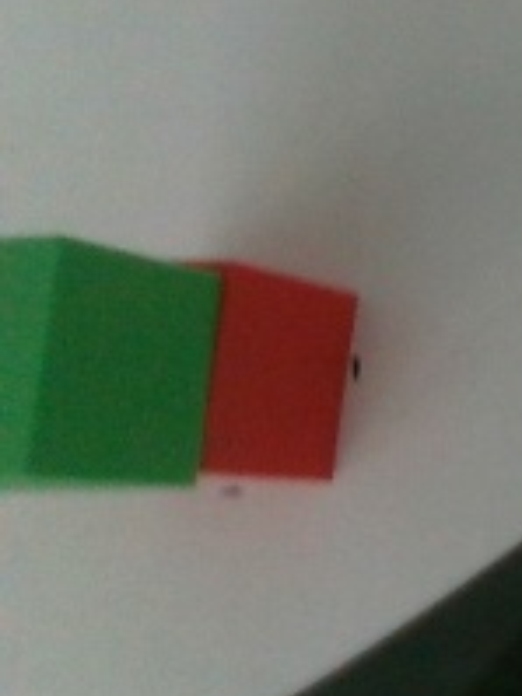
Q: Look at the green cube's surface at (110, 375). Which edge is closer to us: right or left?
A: The left edge.
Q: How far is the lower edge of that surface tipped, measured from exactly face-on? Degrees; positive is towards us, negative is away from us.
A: 5
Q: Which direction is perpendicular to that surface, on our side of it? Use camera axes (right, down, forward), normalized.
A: x=0.76, y=-0.07, z=-0.65
